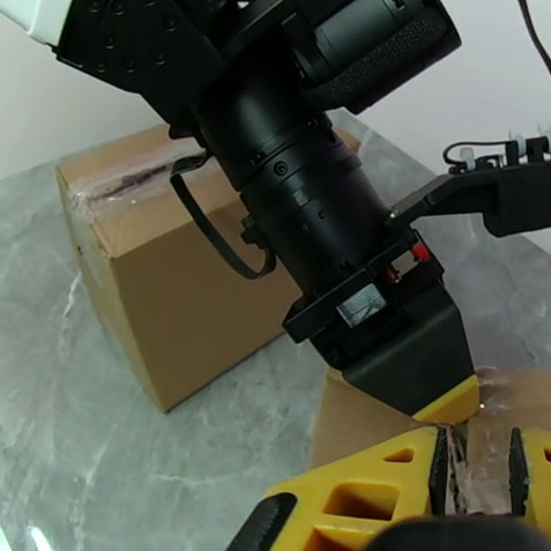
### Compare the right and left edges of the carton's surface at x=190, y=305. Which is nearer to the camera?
The left edge.

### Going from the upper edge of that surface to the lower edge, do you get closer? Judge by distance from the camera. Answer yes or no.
No.

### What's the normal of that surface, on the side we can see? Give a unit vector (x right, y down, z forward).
(0.66, 0.50, -0.56)

